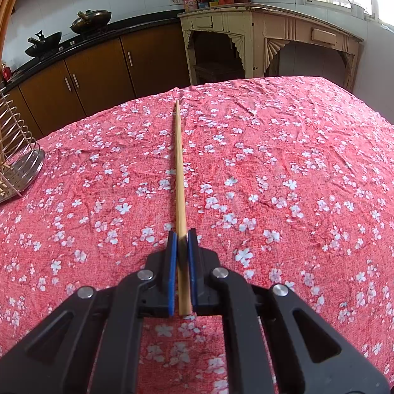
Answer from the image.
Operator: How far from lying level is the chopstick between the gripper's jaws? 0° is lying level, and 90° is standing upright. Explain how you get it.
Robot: Ends: upper x=177, y=99; lower x=184, y=315
Axis, lower to upper (right, down, forward): x=-0.08, y=-0.80, z=0.60
Up: x=-0.06, y=-0.61, z=-0.79
Result: 1°
